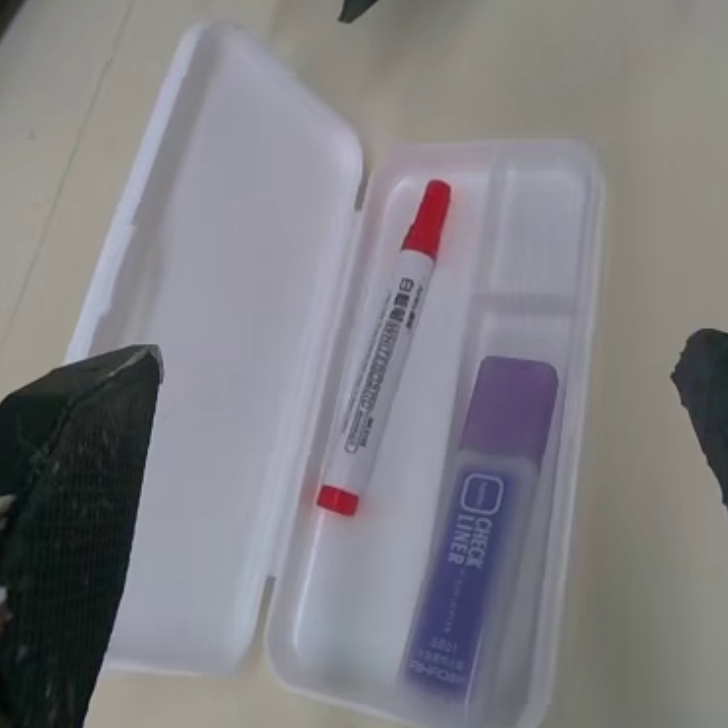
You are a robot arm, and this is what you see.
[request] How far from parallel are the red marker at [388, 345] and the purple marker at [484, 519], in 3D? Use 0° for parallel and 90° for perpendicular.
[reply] 4 deg
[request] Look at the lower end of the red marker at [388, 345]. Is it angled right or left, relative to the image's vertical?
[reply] Left
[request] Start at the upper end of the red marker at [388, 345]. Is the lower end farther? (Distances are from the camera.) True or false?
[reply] False
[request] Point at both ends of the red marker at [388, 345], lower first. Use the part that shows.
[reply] [333, 511] and [442, 182]
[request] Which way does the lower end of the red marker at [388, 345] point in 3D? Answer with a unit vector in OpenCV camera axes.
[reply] x=-0.32, y=0.94, z=-0.15
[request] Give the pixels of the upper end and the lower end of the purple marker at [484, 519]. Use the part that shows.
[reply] [524, 357] and [440, 695]
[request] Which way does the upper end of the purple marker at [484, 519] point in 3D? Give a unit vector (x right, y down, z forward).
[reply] x=0.29, y=-0.93, z=0.22
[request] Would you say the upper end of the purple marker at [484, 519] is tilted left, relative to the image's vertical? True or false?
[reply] False
